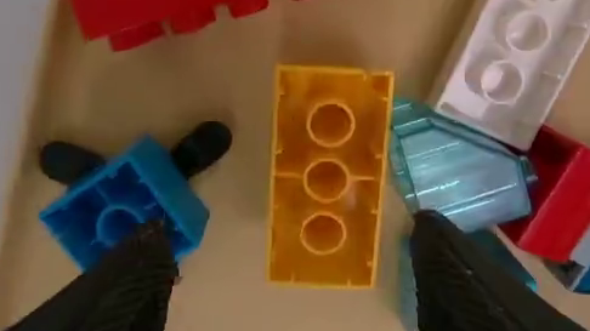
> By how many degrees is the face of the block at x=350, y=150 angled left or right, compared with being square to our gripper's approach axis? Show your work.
Normal (right, down, forward): (-0.06, 0.34, -0.94)
Fingers: (0.00, -0.61, 0.79)
Result: 4° left.
